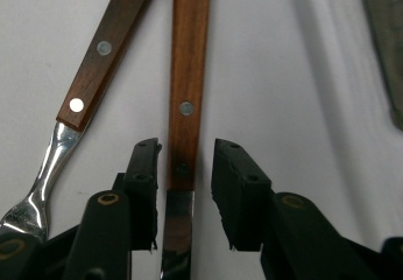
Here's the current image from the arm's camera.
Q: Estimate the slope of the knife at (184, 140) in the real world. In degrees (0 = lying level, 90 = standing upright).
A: 1°
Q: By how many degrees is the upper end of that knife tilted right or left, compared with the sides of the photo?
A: Right by 3°
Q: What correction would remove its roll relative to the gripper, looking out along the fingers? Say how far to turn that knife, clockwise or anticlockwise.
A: Turn it anticlockwise by 3°
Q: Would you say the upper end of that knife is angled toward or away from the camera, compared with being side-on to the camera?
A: Toward
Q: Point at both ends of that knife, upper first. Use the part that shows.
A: (192, 0) and (175, 279)
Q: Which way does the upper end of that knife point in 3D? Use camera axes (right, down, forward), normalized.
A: [0.07, -0.99, -0.11]
